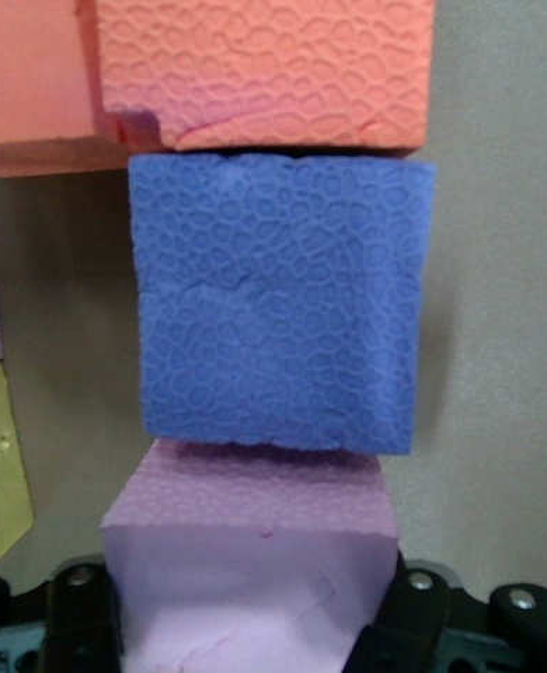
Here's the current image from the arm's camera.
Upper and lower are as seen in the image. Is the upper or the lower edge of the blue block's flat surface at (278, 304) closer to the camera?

upper

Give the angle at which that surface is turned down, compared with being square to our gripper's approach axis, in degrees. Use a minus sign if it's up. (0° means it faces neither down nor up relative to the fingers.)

10

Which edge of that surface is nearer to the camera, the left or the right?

right

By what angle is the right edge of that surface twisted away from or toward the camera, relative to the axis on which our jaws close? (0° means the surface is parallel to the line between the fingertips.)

6 deg toward

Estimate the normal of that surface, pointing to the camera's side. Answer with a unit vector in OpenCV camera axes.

[-0.15, 0.25, -0.96]

